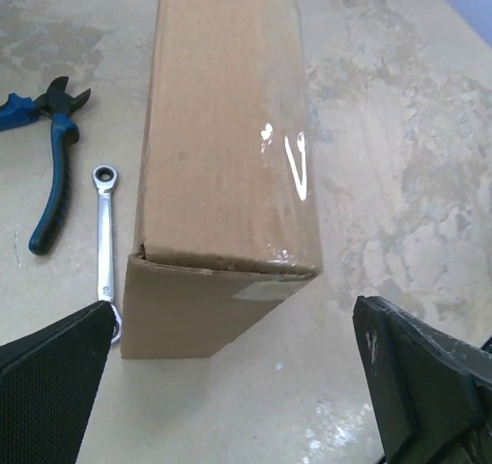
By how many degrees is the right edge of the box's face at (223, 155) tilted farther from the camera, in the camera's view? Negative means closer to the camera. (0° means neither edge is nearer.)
15
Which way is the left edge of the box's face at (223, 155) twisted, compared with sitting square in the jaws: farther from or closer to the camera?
closer to the camera
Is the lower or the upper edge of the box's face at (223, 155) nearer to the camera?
the lower edge
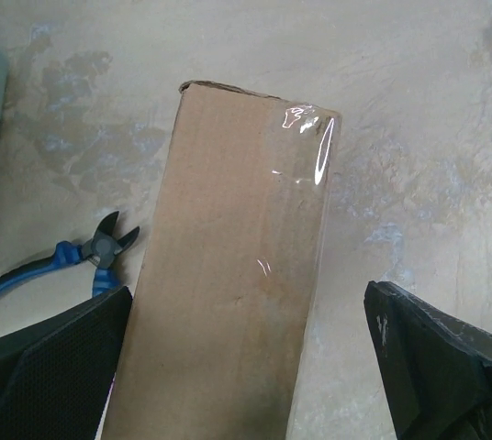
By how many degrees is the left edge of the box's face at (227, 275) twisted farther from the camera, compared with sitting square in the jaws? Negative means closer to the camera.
-4
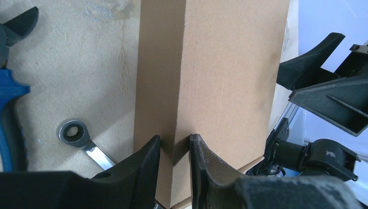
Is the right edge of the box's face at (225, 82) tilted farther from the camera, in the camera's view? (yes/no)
yes
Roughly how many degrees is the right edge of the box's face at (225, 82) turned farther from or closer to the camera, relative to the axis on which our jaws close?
farther from the camera by 44 degrees
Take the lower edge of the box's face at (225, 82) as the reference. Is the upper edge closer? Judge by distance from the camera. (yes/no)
yes
